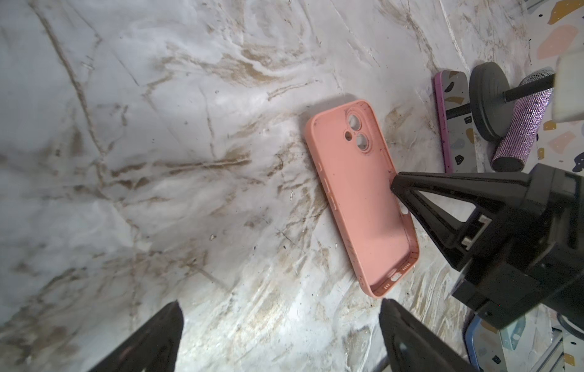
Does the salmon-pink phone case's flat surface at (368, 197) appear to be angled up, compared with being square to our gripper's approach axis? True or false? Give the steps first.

Normal (right, down, forward): x=0.48, y=-0.06, z=-0.88
Fingers: x=-0.06, y=-0.41, z=0.91
Result: true

